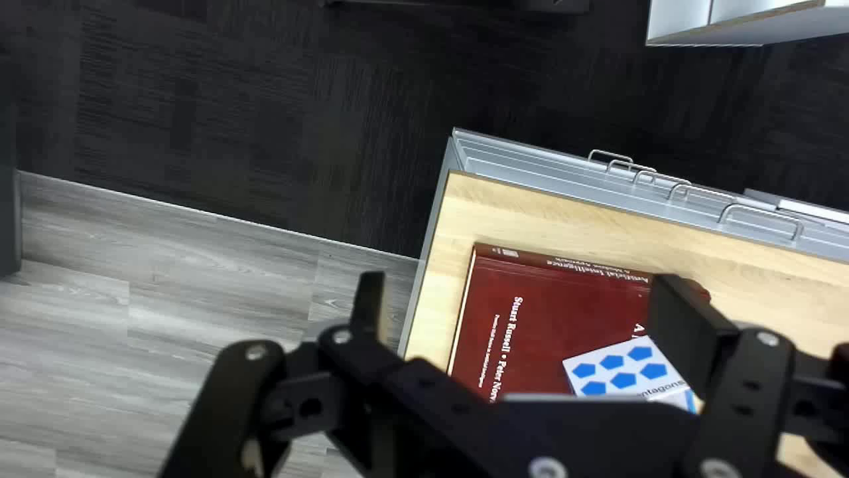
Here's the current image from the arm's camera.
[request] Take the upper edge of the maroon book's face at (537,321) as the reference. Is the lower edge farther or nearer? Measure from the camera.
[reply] Farther.
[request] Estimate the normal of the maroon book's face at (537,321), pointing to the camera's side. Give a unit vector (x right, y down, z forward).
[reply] x=-0.04, y=0.29, z=-0.96
